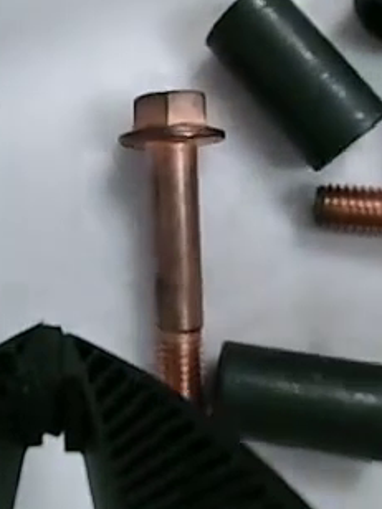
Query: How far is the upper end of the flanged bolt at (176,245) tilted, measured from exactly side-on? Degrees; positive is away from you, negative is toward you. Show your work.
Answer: Ends: upper (172,92); lower (180,400)
Axis, lower to upper (right, down, forward): x=-0.02, y=-0.99, z=-0.10
Result: -5
